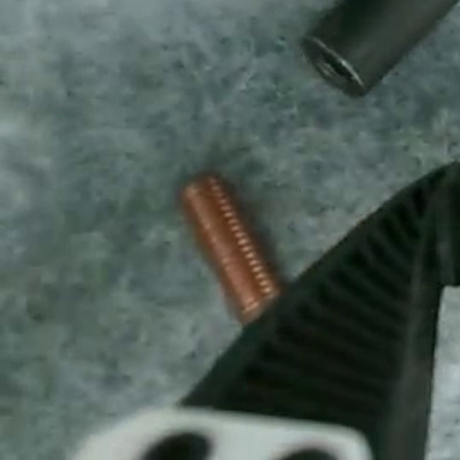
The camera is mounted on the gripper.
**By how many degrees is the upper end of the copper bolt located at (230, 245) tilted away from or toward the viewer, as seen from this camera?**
away from the viewer by 14°

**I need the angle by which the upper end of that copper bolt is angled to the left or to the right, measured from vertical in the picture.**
to the left by 29°

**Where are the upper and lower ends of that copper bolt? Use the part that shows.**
(194, 180) and (266, 310)

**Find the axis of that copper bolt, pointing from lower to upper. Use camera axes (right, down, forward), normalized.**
[-0.47, -0.85, 0.25]

